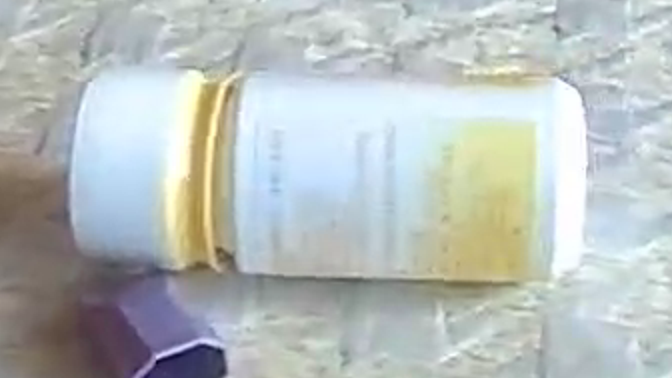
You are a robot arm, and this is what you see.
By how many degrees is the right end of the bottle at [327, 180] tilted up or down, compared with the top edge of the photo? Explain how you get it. Ends: right [585, 195]; left [70, 165]
Result: Down by 3°.
